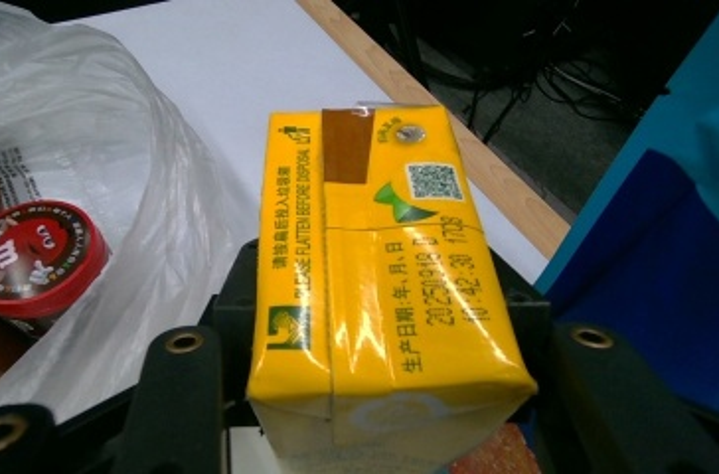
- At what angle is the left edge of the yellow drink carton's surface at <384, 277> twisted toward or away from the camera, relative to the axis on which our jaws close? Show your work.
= Normal (right, down, forward): (0.00, -0.50, -0.87)
Line between the fingertips: (1.00, 0.01, 0.09)
Result: 5 deg away
